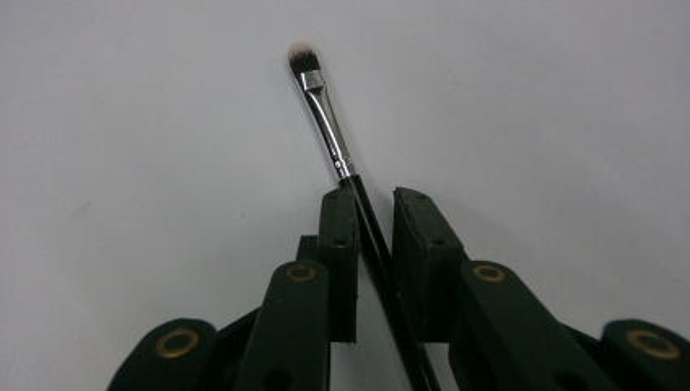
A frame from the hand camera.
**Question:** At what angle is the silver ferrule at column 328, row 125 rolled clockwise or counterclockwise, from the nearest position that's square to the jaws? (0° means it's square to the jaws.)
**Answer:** 24° counterclockwise

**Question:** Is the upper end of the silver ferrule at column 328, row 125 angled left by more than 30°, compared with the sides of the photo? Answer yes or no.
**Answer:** no

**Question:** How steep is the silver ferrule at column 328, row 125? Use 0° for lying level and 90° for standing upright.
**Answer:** 2°

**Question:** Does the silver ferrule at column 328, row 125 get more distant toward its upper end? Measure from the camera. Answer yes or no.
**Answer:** yes

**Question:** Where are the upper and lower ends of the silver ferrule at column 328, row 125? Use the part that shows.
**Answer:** column 307, row 71 and column 347, row 176

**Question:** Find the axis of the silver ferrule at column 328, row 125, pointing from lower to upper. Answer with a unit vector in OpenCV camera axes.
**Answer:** [-0.35, -0.91, 0.21]

